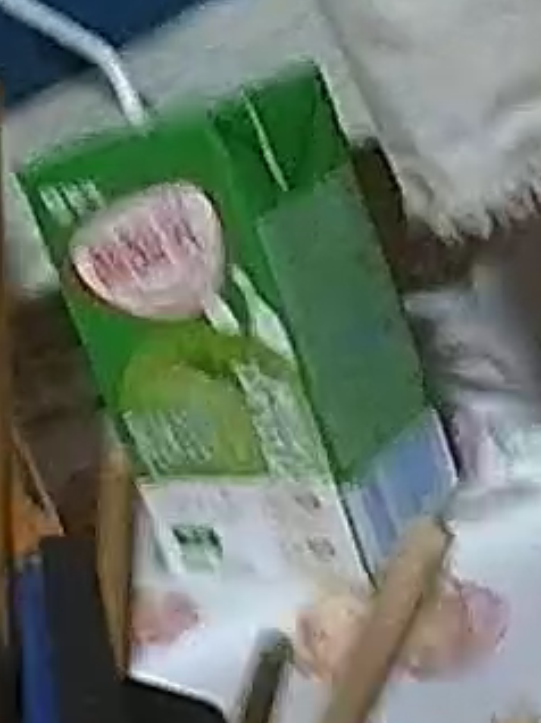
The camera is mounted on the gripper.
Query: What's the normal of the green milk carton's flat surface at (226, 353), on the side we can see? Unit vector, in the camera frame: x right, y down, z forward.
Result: (-0.59, 0.39, -0.70)
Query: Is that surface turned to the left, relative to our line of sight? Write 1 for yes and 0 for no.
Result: 1
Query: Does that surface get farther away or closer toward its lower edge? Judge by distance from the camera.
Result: farther away
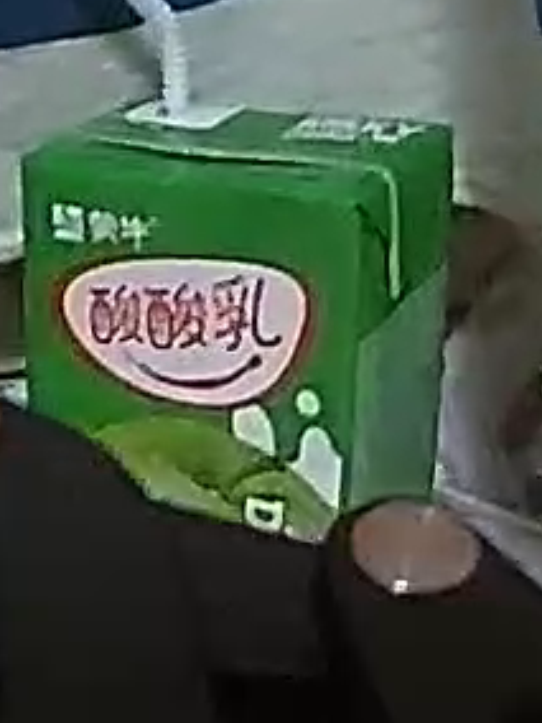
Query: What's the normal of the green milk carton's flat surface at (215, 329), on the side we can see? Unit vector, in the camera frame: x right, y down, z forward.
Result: (-0.44, 0.39, -0.81)
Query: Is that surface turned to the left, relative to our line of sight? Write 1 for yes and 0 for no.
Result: 1
